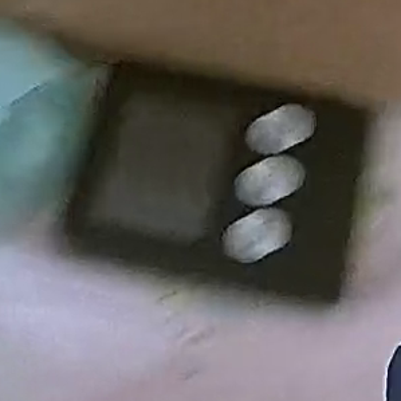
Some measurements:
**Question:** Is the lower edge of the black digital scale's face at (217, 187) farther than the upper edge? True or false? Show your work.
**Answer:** Normal (right, down, forward): (-0.04, -0.42, -0.91)
Result: false

